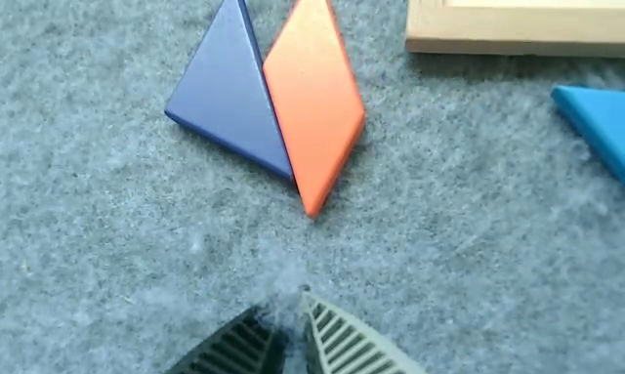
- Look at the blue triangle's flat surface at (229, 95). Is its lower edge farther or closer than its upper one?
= closer
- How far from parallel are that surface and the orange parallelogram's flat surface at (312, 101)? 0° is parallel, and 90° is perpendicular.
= 1°
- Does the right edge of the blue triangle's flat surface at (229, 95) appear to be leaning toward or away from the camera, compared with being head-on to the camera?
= toward
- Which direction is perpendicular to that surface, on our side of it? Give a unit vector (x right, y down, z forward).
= x=-0.15, y=-0.18, z=-0.97
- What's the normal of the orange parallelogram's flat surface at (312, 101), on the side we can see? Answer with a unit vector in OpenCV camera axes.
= x=-0.14, y=-0.16, z=-0.98
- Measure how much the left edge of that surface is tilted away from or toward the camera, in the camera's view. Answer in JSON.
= {"direction": "away", "degrees": 9}
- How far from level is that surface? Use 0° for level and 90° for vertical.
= 1°
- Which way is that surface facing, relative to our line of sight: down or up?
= up
